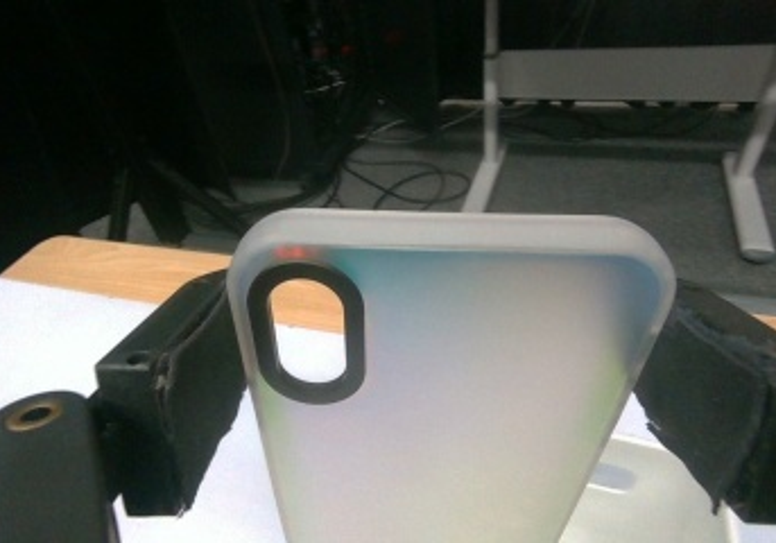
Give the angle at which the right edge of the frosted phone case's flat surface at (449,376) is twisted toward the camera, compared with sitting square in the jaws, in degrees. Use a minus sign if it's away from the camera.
1
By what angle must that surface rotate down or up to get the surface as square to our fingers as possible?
Turn it 14° up.
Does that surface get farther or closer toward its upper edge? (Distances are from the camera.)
Closer.
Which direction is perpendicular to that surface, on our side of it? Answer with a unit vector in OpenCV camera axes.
[-0.01, 0.52, -0.86]
